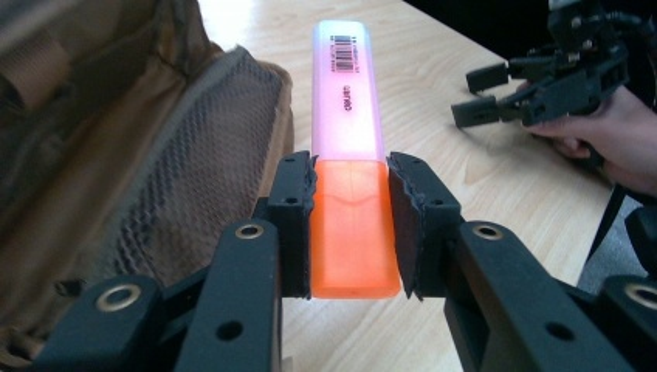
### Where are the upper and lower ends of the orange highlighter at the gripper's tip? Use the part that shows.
(340, 19) and (357, 298)

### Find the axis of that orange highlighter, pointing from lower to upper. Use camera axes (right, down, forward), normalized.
(-0.02, -0.86, 0.52)

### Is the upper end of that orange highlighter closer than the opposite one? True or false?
false

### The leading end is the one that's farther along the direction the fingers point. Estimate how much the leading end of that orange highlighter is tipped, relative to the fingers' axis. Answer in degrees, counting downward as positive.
-41

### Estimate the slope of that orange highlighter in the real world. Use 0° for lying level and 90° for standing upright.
10 deg

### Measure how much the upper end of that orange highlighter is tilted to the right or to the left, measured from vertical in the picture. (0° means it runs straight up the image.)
3 deg left

